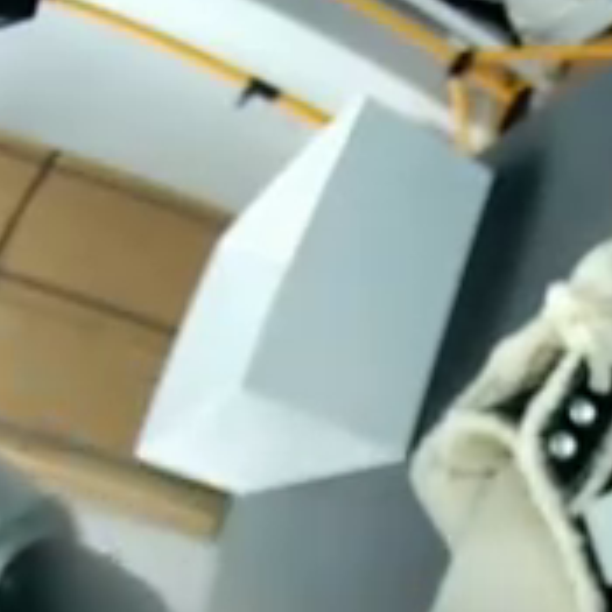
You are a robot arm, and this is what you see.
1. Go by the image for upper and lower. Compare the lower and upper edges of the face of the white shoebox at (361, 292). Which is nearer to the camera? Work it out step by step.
Normal (right, down, forward): [0.41, -0.27, -0.87]
Result: Lower.
